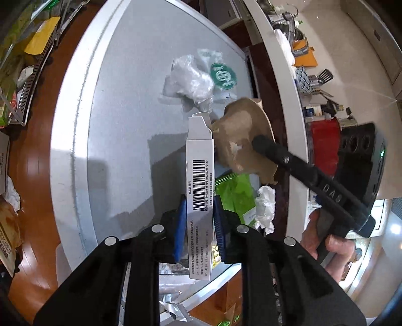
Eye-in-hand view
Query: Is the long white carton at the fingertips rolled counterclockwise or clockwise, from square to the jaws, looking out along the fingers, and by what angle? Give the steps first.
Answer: Ends: upper 200,112; lower 200,280
Axis, lower to upper (right, down, forward): (0.00, -1.00, -0.07)
Fingers: (-0.02, -0.26, 0.97)
Result: counterclockwise by 1°
